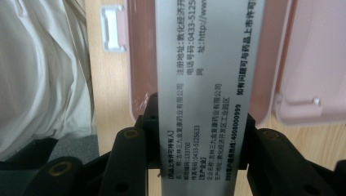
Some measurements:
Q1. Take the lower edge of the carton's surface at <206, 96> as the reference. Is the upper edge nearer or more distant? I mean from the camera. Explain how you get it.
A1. Normal (right, down, forward): x=-0.03, y=0.36, z=-0.93
Result: Nearer.

